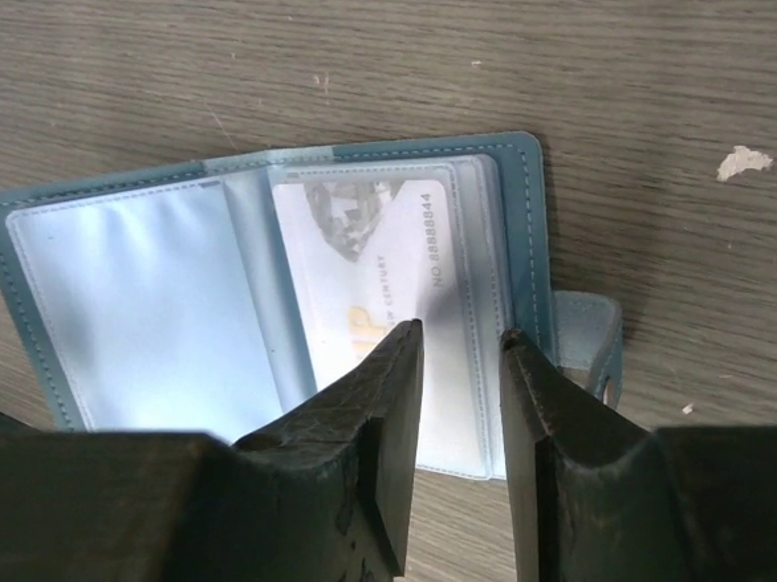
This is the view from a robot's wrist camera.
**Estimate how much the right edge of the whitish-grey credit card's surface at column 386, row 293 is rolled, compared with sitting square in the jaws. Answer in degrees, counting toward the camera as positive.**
20

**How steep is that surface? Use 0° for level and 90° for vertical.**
4 degrees.

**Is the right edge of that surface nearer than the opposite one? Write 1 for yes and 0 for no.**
1

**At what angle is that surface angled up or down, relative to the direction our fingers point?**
28 degrees up.

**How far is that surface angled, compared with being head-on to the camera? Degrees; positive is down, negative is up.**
26

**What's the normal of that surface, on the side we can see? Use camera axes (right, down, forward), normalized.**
[-0.45, 0.39, -0.80]

